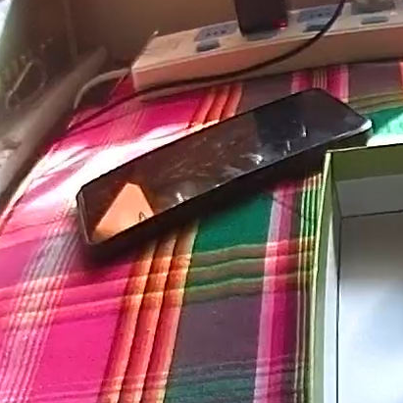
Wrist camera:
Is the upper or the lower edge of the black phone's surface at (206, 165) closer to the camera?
Lower.
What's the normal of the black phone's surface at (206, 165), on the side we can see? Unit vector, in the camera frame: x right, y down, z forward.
[-0.29, -0.81, -0.51]
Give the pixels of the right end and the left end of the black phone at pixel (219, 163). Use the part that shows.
(364, 106) and (79, 230)
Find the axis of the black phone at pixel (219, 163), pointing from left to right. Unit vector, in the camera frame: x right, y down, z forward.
[0.91, -0.39, 0.11]
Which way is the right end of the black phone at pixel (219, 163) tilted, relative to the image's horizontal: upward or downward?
Up.
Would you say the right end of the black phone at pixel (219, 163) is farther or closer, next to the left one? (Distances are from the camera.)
Farther.
